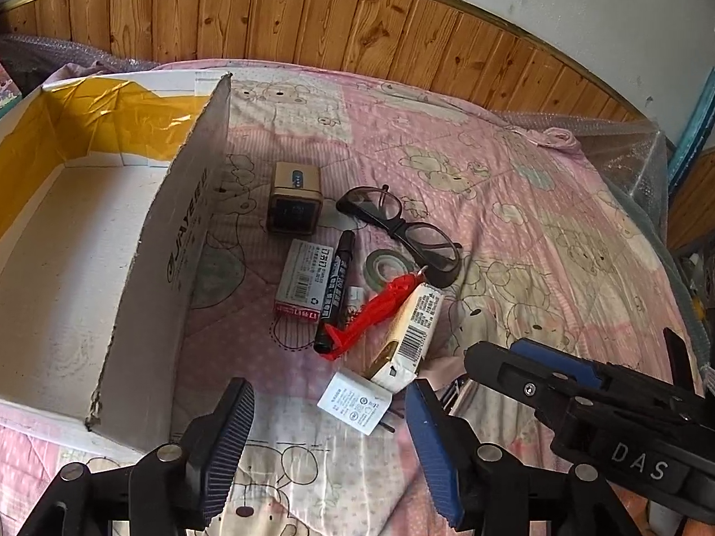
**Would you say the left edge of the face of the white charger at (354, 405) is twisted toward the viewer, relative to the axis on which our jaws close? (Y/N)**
N

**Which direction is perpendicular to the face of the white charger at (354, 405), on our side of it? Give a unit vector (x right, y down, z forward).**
[-0.12, 0.00, -0.99]

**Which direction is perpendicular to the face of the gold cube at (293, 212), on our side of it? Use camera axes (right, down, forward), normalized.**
[0.10, 0.76, -0.64]

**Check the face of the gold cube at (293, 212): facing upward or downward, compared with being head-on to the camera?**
down

